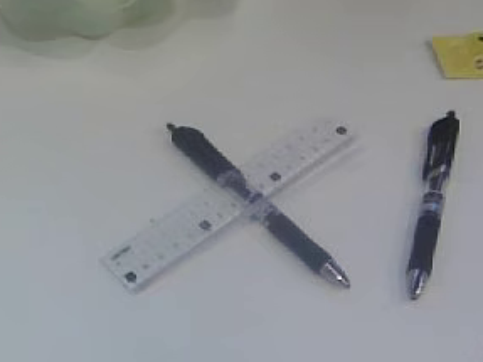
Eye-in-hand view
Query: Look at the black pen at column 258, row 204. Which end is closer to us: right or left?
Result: The right end.
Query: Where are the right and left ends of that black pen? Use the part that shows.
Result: column 347, row 287 and column 171, row 122
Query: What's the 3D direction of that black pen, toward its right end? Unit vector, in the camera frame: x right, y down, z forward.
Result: [0.64, 0.60, -0.48]
